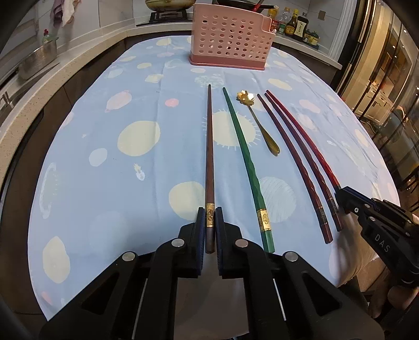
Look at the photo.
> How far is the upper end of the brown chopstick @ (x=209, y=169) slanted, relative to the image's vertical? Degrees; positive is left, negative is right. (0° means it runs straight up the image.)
0
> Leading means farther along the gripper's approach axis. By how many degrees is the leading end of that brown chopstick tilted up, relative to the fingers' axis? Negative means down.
40
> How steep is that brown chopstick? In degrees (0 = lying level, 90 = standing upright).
2°
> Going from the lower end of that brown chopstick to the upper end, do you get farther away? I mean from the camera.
yes
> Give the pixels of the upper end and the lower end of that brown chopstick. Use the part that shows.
(x=209, y=84) and (x=210, y=253)
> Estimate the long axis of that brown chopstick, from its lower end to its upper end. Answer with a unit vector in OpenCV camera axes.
[0.00, -0.83, 0.56]
